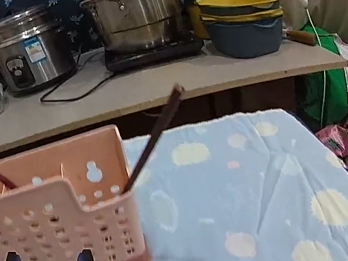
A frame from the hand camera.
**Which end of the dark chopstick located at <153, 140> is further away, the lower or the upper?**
lower

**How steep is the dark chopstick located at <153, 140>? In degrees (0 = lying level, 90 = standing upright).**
55°

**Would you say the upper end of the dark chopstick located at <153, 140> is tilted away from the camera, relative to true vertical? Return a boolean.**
false

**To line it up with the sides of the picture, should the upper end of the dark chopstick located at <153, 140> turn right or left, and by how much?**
turn it 28° left

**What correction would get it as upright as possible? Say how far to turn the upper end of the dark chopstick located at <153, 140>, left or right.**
turn it 33° left

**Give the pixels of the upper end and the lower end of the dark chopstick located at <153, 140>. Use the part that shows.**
<181, 86> and <123, 193>

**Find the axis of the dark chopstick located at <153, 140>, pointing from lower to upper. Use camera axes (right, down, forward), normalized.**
[0.42, -0.71, -0.56]

